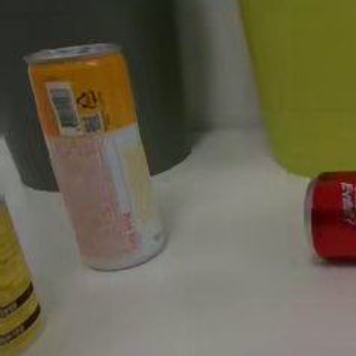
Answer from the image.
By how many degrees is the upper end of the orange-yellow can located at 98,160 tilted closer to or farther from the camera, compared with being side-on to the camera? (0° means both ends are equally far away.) closer by 17 degrees
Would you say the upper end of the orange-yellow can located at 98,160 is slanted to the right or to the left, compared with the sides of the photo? left
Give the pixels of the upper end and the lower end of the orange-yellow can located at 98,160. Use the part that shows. 68,46 and 126,267
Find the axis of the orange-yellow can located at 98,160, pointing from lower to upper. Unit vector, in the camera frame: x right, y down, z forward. (-0.18, -0.93, -0.33)
